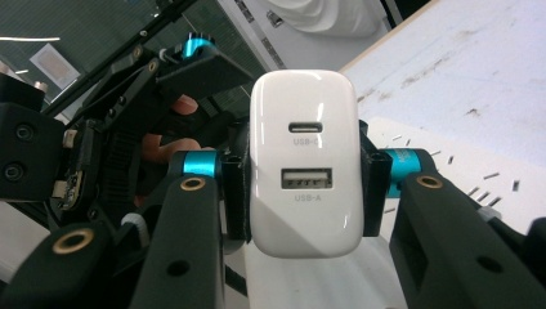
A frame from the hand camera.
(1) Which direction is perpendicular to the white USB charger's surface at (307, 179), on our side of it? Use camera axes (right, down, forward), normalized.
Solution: x=-0.04, y=-0.15, z=-0.99
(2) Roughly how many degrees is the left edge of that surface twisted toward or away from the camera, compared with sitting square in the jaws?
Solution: 3 degrees away from the camera
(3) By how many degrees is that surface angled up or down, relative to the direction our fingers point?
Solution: 26 degrees up
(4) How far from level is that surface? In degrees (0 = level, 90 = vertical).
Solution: 60 degrees
